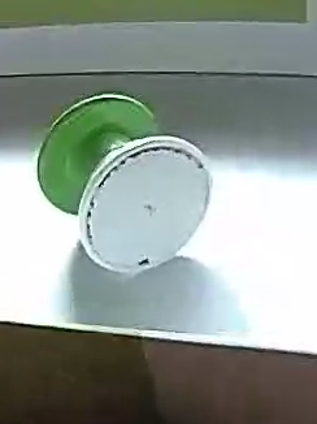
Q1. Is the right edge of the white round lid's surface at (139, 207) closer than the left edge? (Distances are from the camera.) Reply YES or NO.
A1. NO

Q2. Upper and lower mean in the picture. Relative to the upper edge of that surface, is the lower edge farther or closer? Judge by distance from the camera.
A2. farther

